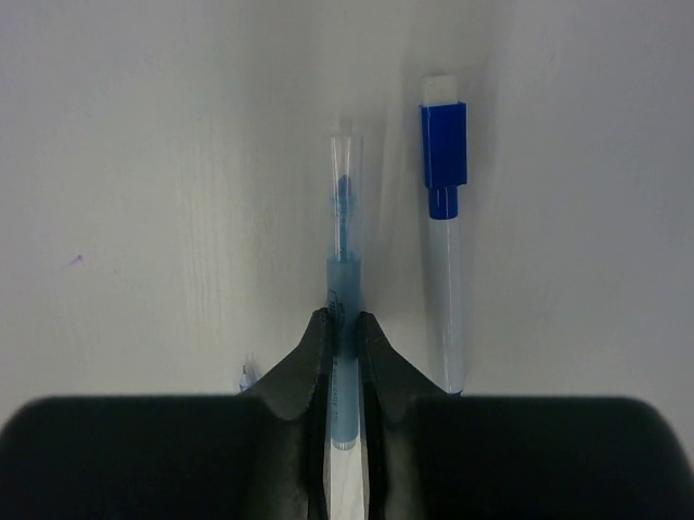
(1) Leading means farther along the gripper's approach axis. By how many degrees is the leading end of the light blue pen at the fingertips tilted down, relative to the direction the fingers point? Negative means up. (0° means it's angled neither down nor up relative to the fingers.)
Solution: -51
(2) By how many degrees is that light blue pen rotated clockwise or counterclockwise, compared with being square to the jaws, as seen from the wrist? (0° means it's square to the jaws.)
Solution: clockwise by 1 deg
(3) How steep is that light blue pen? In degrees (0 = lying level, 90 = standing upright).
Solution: 12 deg
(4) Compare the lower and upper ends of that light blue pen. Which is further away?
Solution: lower
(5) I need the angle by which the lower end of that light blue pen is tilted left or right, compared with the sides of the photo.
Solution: 0 deg
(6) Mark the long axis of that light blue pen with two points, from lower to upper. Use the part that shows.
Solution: (345, 450) and (345, 131)
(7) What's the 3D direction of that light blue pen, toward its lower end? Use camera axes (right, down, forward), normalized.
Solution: x=0.00, y=0.98, z=0.18
